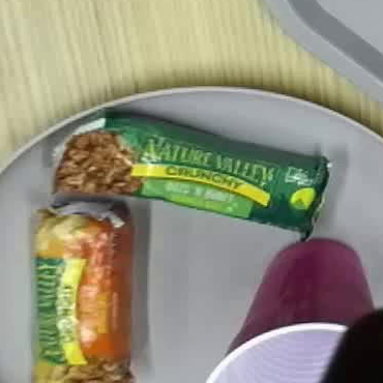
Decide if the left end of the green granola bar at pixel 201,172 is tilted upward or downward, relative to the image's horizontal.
Up.
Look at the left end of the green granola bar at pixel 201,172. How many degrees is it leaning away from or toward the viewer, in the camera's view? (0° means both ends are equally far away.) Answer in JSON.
{"direction": "away", "degrees": 10}
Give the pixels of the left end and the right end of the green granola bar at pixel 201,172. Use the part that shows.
59,142 and 323,197
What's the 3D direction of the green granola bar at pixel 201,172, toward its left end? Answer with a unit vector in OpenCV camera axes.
x=-0.95, y=-0.24, z=0.18
